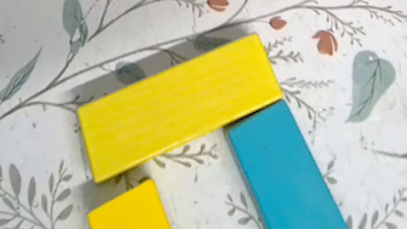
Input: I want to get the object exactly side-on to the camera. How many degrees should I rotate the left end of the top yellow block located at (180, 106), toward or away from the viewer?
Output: Turn it away from the viewer by 5 degrees
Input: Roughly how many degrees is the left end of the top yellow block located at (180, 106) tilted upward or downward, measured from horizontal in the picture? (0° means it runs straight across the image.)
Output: Downward by 26 degrees
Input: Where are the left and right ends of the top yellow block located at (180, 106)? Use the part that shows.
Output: (87, 152) and (269, 62)
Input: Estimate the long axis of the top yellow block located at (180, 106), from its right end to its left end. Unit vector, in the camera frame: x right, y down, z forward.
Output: [-0.91, 0.40, -0.11]
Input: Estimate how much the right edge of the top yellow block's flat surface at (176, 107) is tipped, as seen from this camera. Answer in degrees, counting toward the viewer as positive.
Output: -3
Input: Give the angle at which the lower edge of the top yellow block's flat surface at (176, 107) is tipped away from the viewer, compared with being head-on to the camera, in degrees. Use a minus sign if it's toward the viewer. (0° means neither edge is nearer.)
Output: -5
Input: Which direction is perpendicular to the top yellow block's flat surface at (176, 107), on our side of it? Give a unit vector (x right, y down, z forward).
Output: [0.09, -0.08, -0.99]
